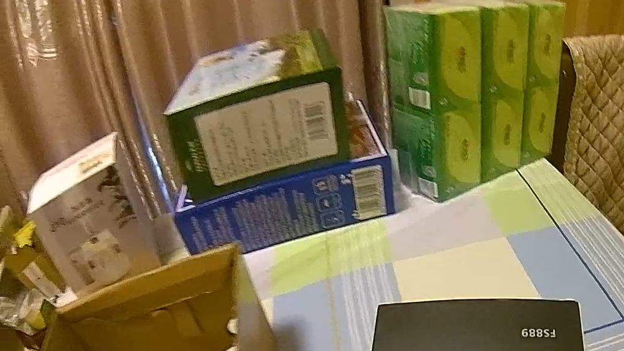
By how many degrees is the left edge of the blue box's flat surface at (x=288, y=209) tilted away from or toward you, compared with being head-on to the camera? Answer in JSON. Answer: {"direction": "toward", "degrees": 5}
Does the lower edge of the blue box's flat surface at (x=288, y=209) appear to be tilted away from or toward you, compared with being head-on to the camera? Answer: away
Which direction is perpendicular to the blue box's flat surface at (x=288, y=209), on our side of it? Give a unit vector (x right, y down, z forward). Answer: (0.10, 0.45, -0.89)
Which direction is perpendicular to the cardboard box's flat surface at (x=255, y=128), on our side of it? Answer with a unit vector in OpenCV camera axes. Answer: (0.10, 0.47, -0.88)
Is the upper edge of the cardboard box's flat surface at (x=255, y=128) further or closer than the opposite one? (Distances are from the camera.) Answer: closer
